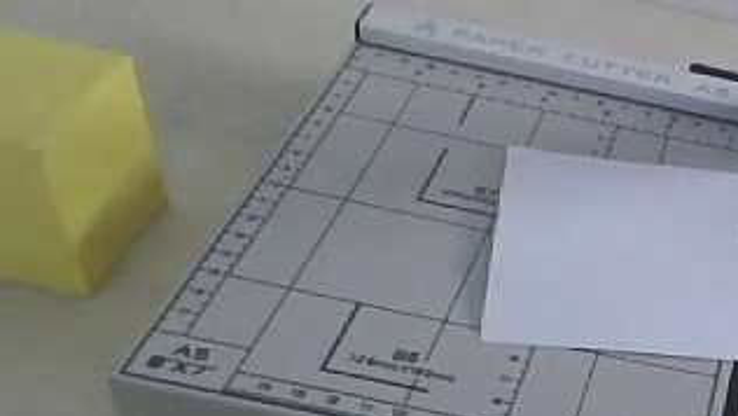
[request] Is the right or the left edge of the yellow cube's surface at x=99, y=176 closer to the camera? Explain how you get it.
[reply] Normal (right, down, forward): (0.92, 0.11, -0.37)
Result: Left
